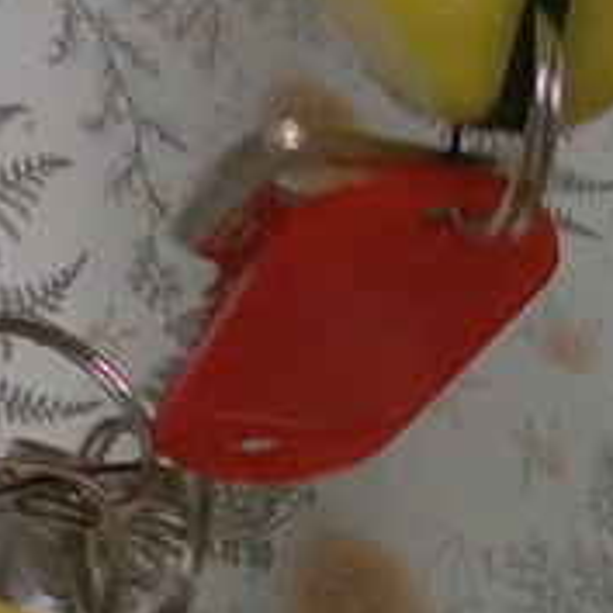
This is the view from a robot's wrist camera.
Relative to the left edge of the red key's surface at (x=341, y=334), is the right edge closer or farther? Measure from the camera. farther
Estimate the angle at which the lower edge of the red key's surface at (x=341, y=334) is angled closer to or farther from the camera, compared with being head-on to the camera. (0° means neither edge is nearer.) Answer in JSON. {"direction": "farther", "degrees": 55}
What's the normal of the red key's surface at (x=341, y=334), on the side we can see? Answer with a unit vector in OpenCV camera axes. (0.11, 0.80, -0.59)
